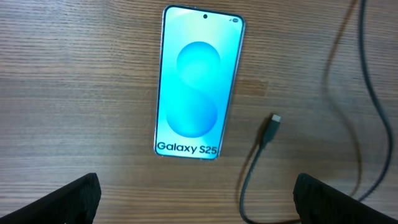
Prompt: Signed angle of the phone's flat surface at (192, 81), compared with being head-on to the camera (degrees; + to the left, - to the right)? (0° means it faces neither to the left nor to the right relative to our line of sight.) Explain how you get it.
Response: Normal (right, down, forward): x=0.07, y=0.36, z=-0.93
Result: -2

